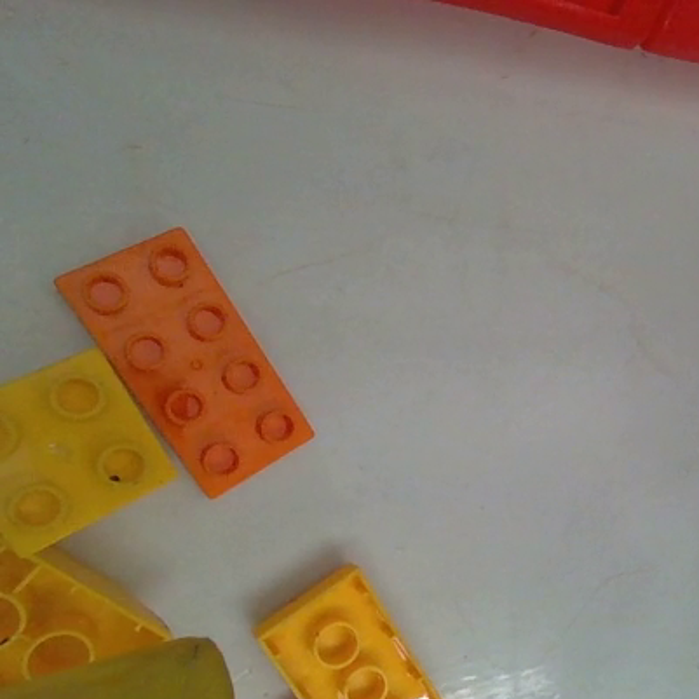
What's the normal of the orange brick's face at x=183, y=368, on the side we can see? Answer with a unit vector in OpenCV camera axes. [0.29, -0.12, -0.95]
